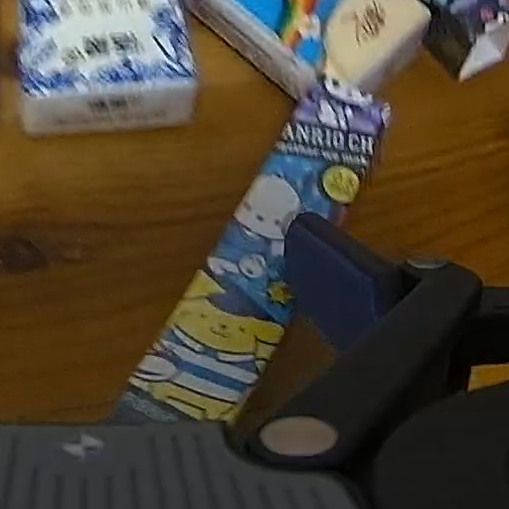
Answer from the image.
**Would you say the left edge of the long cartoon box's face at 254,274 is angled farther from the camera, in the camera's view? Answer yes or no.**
no

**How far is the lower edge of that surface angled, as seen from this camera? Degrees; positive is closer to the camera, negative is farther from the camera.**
23

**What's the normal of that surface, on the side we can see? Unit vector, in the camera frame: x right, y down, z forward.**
x=0.17, y=-0.41, z=-0.90

